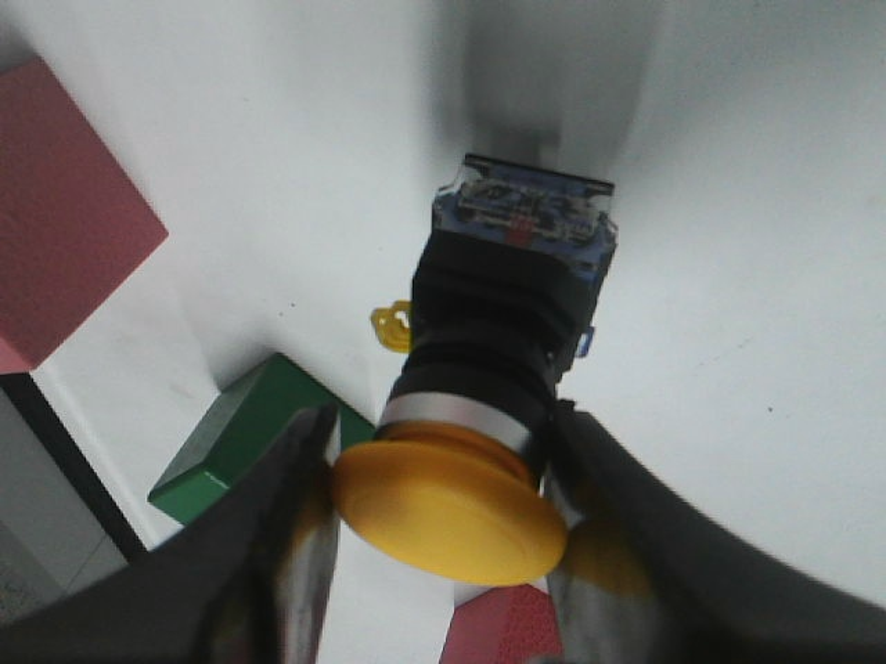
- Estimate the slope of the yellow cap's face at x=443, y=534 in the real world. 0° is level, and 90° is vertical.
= 2 degrees
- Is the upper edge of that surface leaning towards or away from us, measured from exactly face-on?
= towards
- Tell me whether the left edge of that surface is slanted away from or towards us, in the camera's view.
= away
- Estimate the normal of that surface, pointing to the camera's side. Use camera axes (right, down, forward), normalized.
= x=-0.29, y=0.68, z=-0.67
